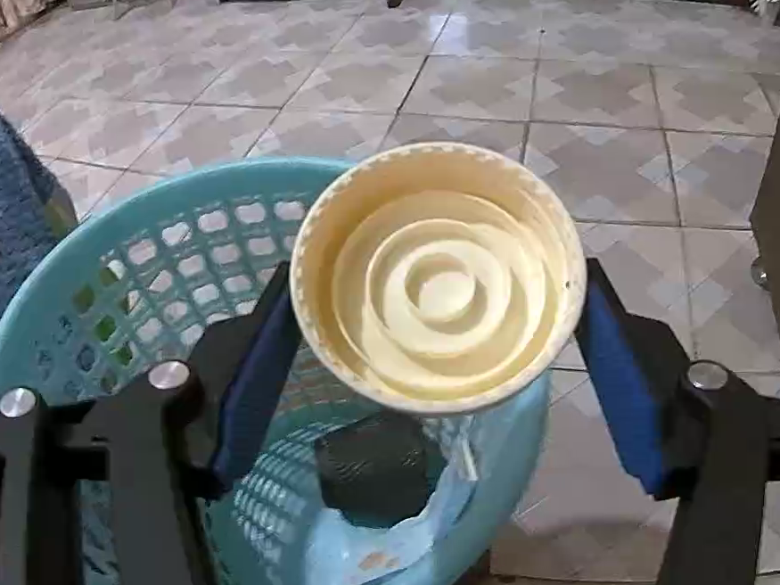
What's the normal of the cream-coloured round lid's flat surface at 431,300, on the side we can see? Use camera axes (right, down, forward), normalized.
[-0.13, -0.35, -0.93]
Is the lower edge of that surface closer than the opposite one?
Yes
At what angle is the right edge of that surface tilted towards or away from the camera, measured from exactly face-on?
4° towards the camera
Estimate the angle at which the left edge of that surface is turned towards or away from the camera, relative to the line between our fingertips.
4° away from the camera
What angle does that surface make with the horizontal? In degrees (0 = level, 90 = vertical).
19°
